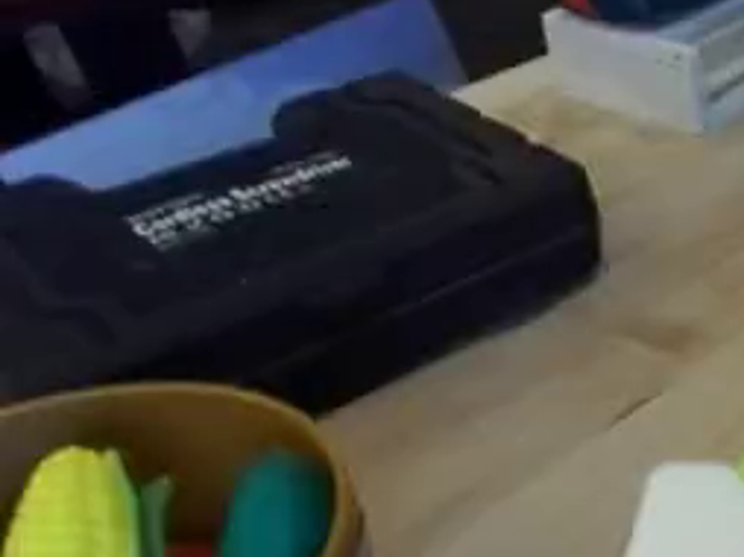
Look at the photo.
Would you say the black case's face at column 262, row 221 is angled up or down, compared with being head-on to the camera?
up
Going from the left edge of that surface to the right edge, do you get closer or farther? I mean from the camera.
closer
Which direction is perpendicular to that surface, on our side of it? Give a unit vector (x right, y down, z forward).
x=-0.23, y=-0.83, z=-0.51
